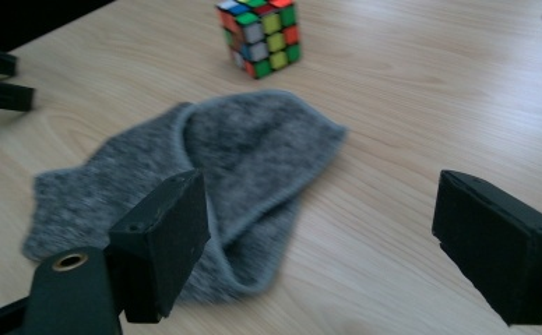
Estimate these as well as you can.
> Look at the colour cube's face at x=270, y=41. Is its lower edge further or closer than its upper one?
Further
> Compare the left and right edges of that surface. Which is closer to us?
Left
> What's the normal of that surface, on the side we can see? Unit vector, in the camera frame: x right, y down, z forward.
[0.50, 0.58, -0.64]
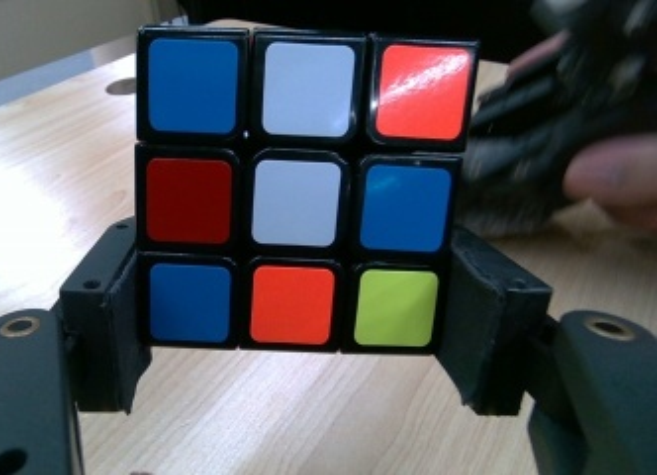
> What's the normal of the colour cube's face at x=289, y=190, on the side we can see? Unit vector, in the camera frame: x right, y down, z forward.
[0.17, 0.19, -0.97]
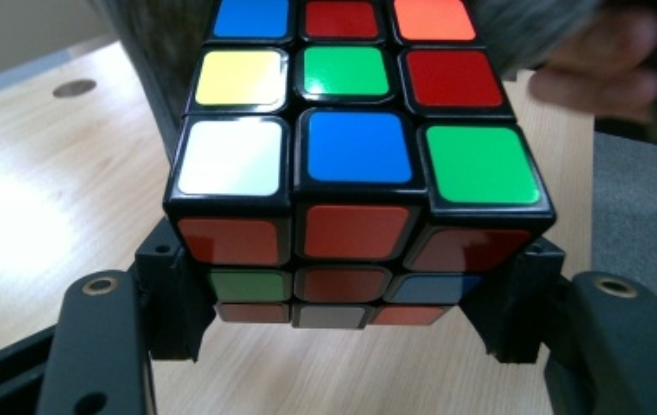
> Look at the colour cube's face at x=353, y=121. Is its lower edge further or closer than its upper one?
Closer
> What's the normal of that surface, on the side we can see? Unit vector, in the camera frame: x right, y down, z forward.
[0.07, -0.47, -0.88]
